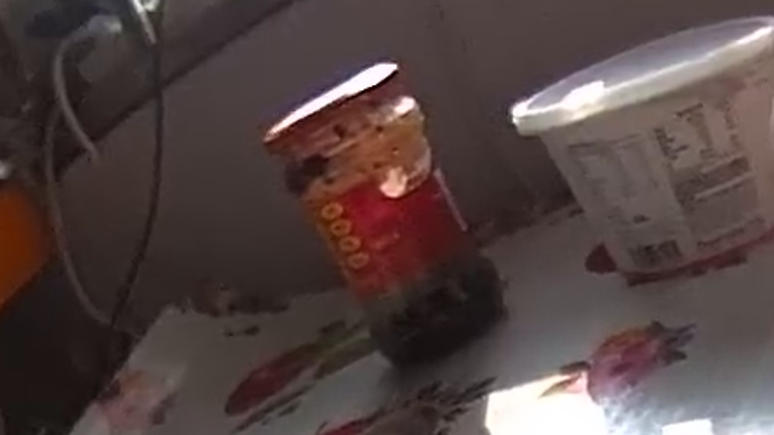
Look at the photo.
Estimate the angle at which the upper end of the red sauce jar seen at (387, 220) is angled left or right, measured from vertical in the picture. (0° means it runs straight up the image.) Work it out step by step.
Ends: upper (329, 89); lower (449, 351)
Result: left by 25°
